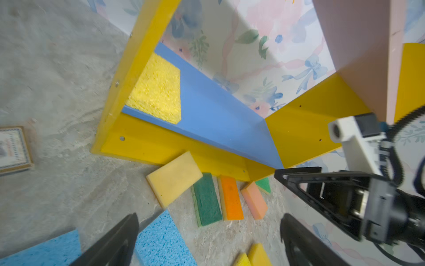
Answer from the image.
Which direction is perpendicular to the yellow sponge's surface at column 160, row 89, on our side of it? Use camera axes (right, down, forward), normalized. x=0.68, y=-0.46, z=-0.57
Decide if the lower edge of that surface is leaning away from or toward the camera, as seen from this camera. toward
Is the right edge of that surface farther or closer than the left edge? farther
